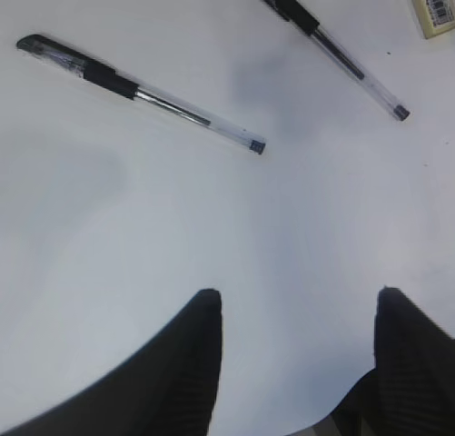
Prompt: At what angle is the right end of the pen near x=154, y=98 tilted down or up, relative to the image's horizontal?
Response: 24° down.

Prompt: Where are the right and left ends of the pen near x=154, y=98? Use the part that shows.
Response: x=264, y=147 and x=19, y=38

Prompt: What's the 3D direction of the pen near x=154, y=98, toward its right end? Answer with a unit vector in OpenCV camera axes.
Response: x=0.92, y=0.36, z=0.13

